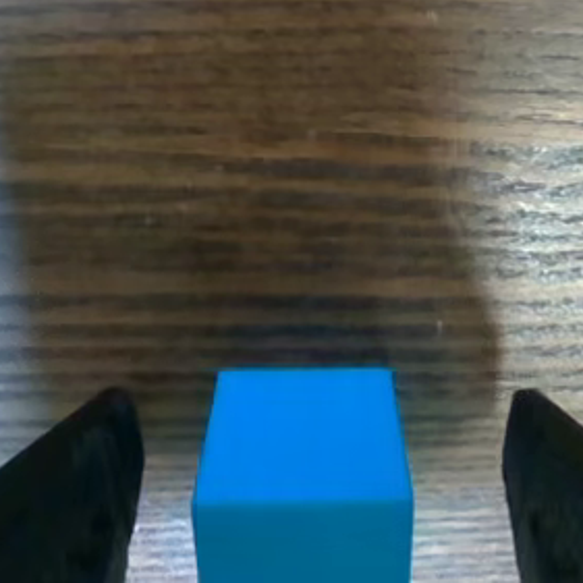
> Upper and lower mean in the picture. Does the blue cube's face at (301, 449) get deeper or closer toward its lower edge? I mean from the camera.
Closer
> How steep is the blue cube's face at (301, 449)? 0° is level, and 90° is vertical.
85 deg
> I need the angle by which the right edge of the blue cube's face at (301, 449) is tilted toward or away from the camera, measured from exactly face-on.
3 deg toward the camera
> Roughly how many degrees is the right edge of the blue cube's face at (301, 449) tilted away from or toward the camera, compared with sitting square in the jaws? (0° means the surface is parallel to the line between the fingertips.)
2 deg away from the camera
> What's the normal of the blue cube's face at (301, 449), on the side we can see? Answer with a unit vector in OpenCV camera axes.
[-0.04, -0.85, -0.53]
